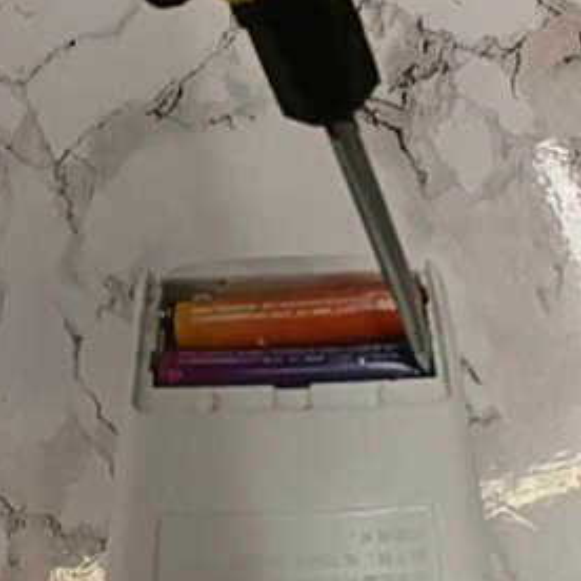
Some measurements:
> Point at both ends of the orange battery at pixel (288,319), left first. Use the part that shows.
(174,326) and (402,311)
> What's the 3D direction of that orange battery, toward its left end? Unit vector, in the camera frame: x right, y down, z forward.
(-1.00, 0.07, 0.02)
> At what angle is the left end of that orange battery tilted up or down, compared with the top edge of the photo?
4° down
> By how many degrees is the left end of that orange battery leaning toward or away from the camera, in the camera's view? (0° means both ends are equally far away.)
2° away from the camera
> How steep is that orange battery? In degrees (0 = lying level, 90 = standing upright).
11°
